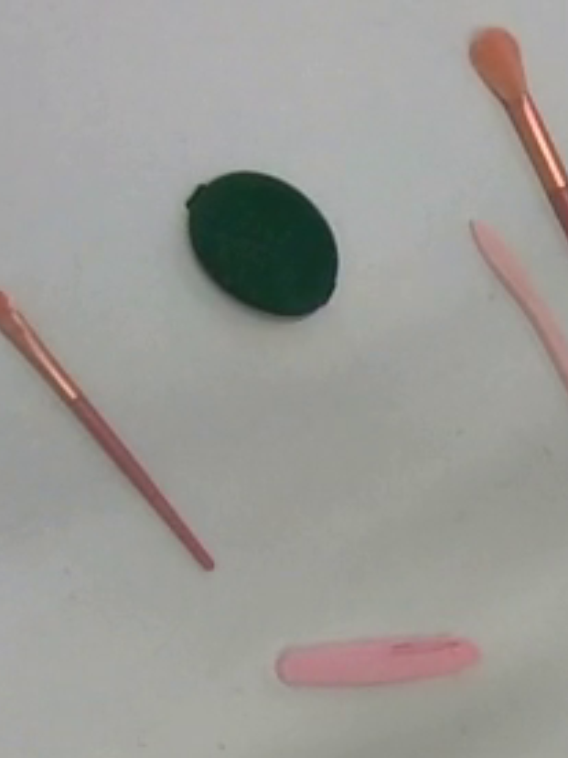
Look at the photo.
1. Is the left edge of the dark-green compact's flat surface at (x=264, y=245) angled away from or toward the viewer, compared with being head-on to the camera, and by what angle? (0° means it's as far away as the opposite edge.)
23° toward
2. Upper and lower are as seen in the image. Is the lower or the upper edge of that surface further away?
upper
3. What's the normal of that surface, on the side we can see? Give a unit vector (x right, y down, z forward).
[0.38, -0.24, -0.90]
